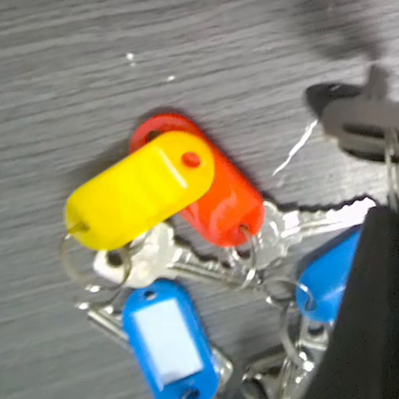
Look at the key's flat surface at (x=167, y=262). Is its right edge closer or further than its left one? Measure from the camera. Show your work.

Normal (right, down, forward): (-0.18, 0.65, -0.73)
Result: closer

